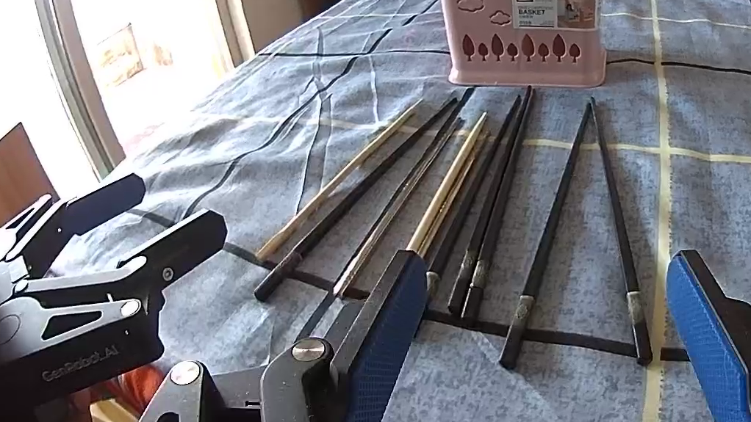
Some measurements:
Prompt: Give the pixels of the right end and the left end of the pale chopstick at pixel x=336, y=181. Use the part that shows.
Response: x=418, y=104 and x=259, y=261

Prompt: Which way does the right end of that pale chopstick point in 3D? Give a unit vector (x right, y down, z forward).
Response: (0.58, -0.65, 0.49)

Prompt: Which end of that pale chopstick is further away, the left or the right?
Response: Right

